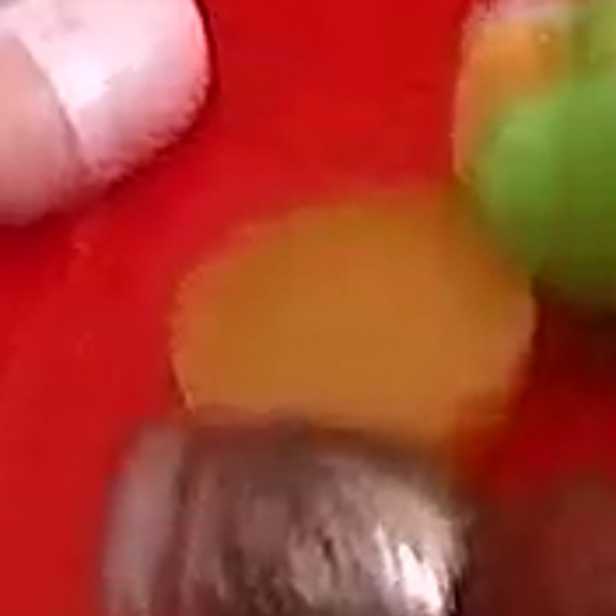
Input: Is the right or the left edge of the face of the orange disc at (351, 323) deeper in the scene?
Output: the left edge
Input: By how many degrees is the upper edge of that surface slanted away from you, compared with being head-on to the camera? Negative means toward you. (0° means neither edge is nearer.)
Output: 46
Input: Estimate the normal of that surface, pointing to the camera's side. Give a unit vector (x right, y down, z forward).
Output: x=-0.24, y=-0.70, z=-0.67
